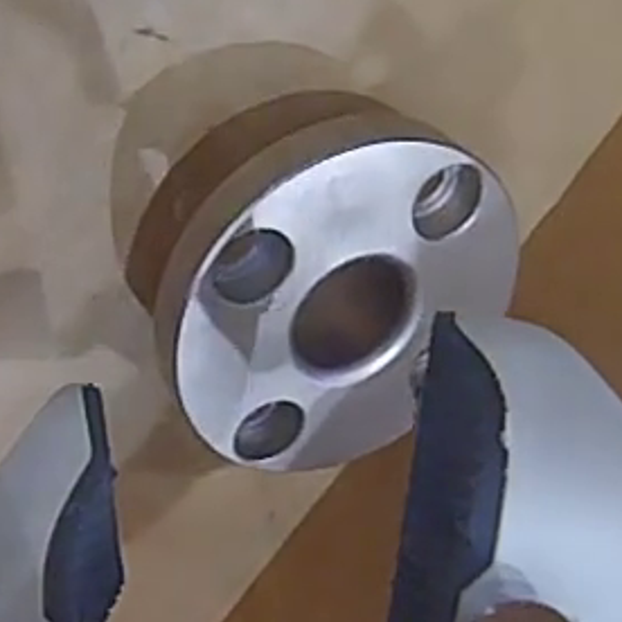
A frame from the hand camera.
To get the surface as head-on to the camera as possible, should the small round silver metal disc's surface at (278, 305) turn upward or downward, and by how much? turn it up by 34°
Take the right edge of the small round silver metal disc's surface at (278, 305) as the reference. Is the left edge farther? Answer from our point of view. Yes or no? no
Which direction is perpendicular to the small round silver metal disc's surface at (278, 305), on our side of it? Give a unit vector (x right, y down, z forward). (0.43, 0.52, -0.74)
